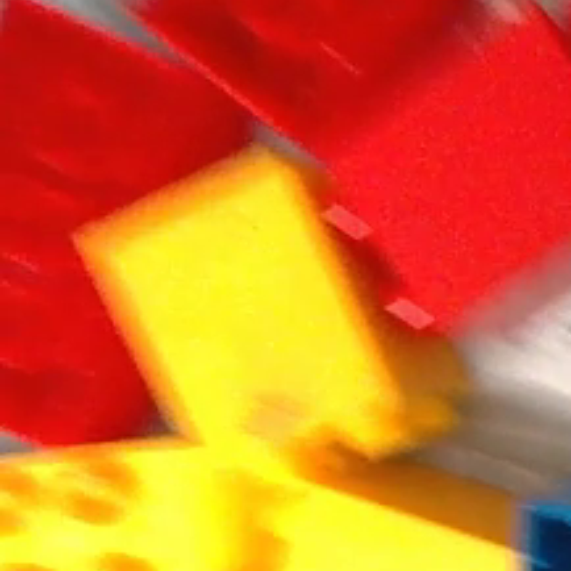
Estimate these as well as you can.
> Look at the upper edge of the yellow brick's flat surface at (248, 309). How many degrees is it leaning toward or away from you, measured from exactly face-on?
0 deg
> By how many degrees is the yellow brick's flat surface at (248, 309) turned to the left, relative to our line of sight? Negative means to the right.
31
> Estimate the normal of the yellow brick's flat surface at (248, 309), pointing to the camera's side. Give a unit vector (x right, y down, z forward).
x=-0.49, y=-0.02, z=-0.87
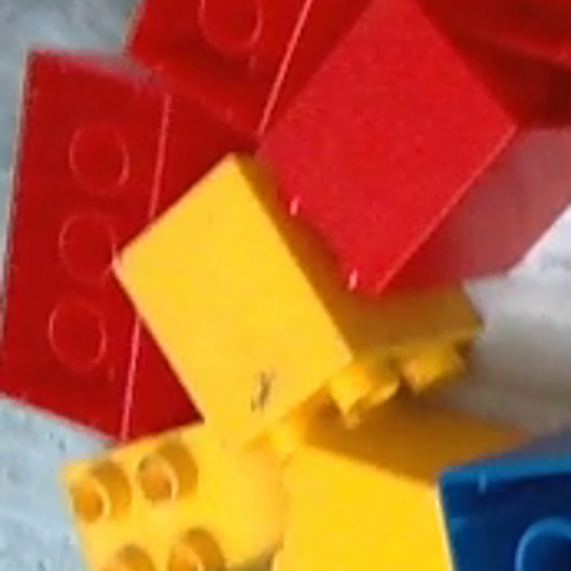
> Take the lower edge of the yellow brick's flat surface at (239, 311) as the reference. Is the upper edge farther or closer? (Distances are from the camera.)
Closer
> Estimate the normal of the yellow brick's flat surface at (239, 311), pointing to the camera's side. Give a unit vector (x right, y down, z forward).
x=-0.70, y=0.12, z=-0.71
